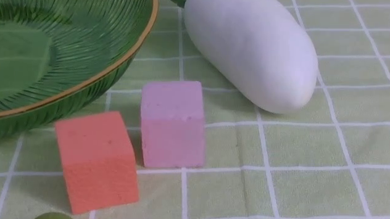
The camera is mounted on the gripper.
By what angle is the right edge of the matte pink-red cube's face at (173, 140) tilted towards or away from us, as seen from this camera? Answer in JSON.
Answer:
{"direction": "away", "degrees": 2}
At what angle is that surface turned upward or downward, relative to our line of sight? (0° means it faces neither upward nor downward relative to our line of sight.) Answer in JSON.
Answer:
{"direction": "down", "degrees": 39}
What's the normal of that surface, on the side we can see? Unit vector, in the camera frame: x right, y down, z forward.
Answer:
[0.06, 0.59, -0.80]
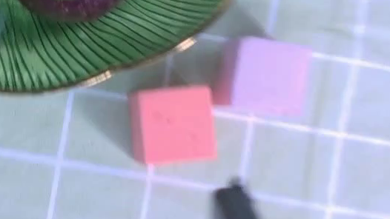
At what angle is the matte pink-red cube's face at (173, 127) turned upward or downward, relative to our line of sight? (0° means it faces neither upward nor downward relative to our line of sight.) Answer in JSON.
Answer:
{"direction": "down", "degrees": 7}
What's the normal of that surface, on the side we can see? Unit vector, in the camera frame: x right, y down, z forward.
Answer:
[0.24, 0.10, -0.96]
